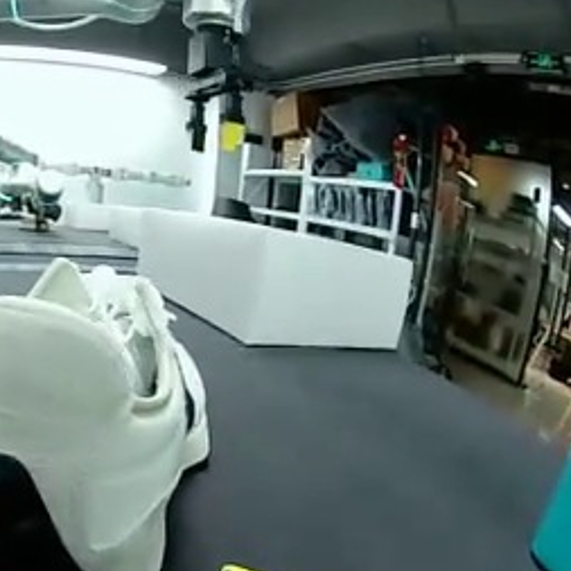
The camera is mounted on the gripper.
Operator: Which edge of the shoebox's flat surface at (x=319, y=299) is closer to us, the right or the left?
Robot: Left.
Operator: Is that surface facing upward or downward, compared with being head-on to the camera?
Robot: Down.
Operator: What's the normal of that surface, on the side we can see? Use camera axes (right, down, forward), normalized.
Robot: [0.60, 0.24, -0.76]
